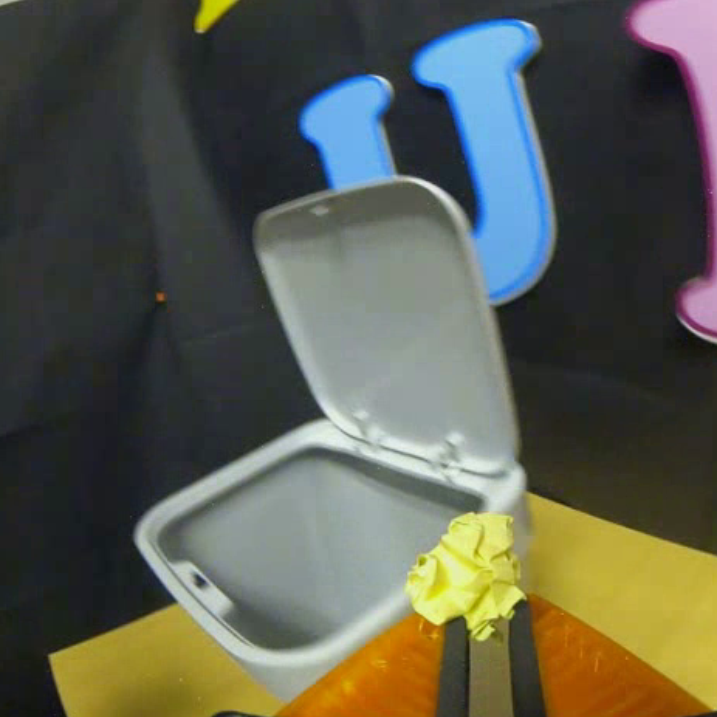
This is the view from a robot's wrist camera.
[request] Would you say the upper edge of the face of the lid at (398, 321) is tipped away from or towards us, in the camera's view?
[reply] Towards.
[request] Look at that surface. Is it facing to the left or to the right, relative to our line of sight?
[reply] Left.
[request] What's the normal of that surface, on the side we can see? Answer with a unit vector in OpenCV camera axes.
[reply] x=-0.73, y=0.42, z=-0.55
